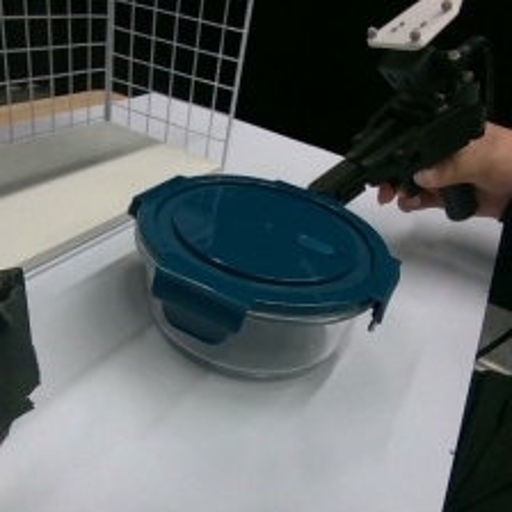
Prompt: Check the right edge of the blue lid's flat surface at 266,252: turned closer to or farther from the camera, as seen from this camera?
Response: farther from the camera

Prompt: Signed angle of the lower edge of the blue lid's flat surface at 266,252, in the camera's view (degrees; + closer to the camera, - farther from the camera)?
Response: 59

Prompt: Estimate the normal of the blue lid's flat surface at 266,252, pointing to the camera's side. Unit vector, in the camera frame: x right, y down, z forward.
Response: (0.21, -0.83, -0.51)

